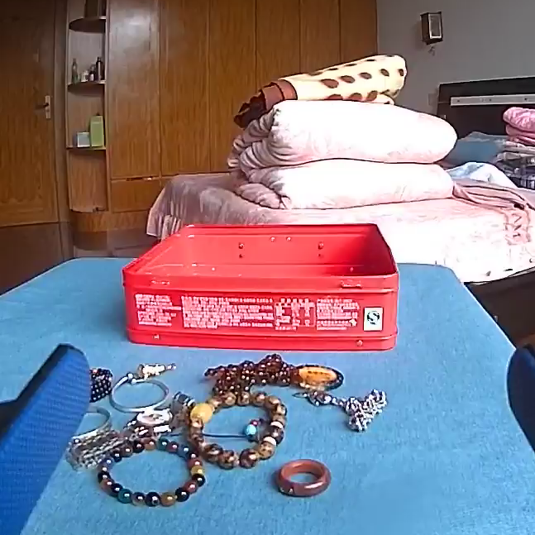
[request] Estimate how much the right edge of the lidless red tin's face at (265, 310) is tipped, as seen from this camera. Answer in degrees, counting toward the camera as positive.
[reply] 8
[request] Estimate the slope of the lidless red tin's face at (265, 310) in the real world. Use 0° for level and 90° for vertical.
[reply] 89 degrees
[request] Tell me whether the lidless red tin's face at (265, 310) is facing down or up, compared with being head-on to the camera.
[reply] down
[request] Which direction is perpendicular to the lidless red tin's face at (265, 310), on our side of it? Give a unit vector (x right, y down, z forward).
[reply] (-0.12, 0.25, -0.96)
